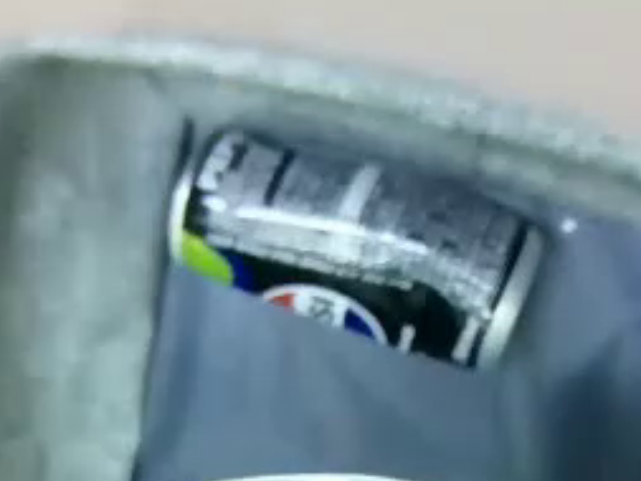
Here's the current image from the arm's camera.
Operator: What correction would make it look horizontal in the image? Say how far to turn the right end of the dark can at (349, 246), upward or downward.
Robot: Turn it up by 19 deg
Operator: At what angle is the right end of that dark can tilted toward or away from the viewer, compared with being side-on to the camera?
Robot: Toward by 7 deg
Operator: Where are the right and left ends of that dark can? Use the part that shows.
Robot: (522, 309) and (173, 190)
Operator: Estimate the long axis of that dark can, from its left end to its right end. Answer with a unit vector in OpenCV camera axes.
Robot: (0.94, 0.32, -0.14)
